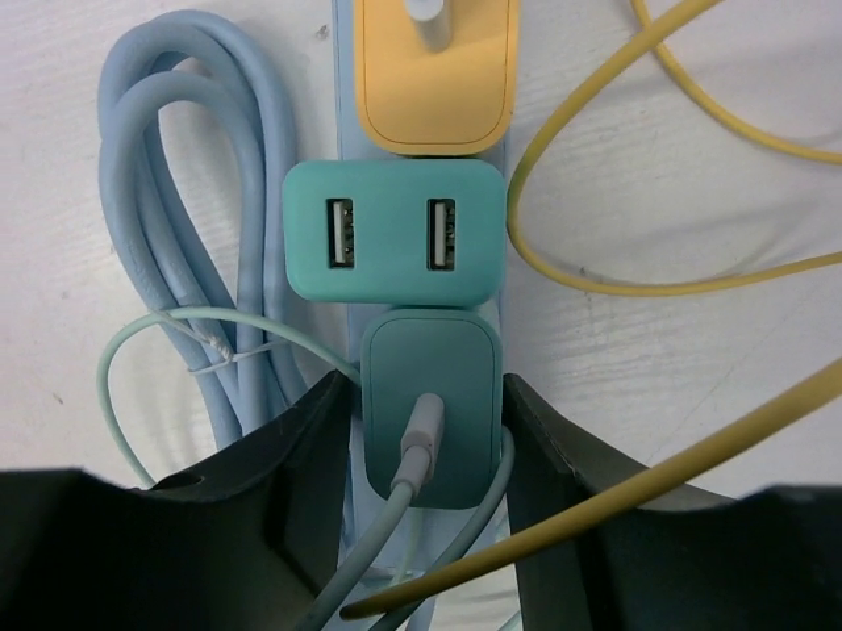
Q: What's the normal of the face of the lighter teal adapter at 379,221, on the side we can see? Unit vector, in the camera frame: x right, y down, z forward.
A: [0.01, 0.27, -0.96]
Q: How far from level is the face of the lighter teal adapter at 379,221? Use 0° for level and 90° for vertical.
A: 7 degrees
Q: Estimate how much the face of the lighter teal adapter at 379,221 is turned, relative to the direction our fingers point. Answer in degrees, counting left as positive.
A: -2
